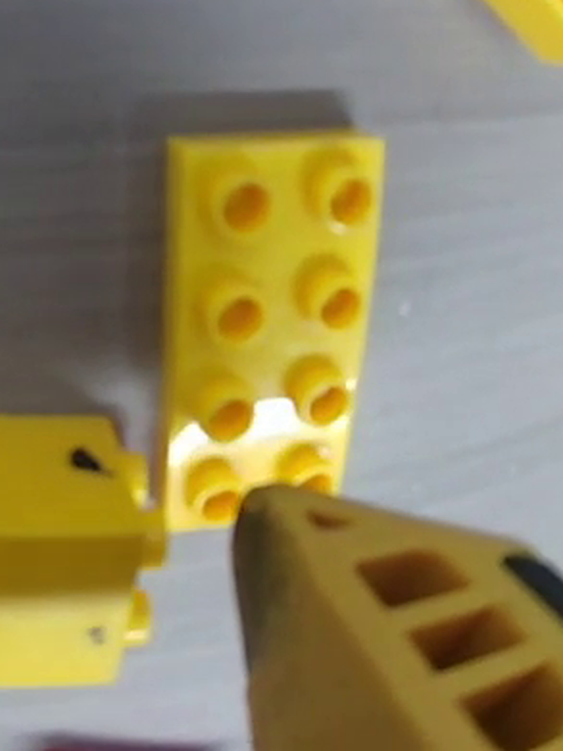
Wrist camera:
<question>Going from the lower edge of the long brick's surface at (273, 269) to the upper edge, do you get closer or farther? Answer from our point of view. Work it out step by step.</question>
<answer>Normal (right, down, forward): [0.34, 0.44, -0.83]
Result: closer</answer>
